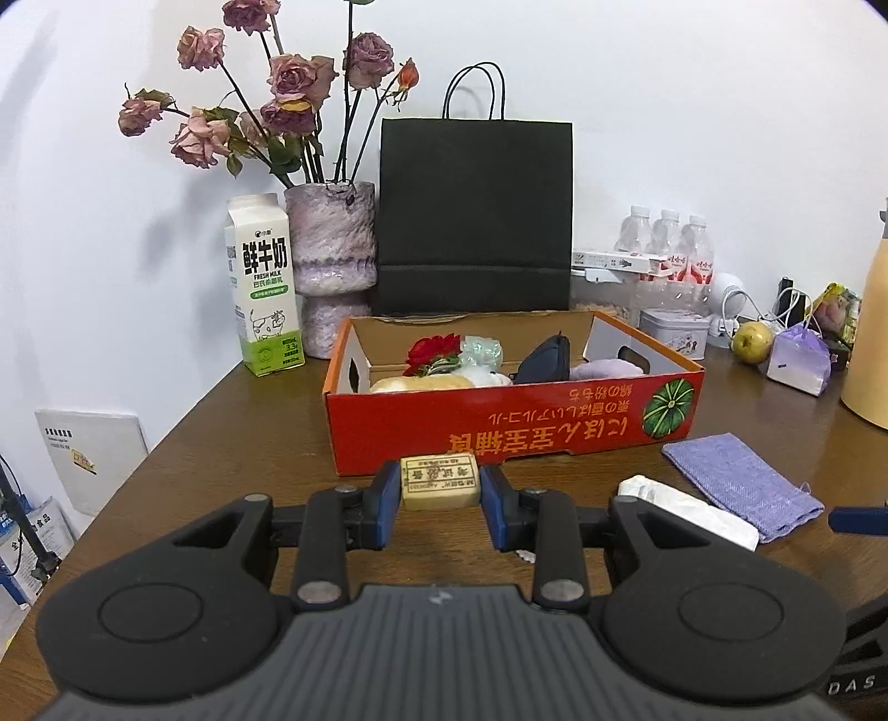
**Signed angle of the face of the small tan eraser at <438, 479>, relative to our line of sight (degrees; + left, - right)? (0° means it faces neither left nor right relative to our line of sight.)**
0

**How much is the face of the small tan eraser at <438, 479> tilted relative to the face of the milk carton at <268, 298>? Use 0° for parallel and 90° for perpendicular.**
76 deg

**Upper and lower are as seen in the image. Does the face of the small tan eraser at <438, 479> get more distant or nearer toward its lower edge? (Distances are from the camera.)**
Nearer

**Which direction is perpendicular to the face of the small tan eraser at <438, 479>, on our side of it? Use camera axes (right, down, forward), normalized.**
x=0.02, y=-0.81, z=-0.59

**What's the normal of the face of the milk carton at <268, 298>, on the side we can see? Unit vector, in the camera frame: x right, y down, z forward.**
x=0.64, y=0.25, z=-0.73

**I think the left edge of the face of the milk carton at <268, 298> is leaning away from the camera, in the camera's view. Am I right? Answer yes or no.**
No

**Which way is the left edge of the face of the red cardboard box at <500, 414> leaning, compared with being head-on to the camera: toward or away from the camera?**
Toward the camera

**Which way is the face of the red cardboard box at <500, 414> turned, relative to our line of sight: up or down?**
Down

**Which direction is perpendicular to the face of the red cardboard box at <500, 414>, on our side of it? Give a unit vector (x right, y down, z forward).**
x=0.15, y=0.38, z=-0.91

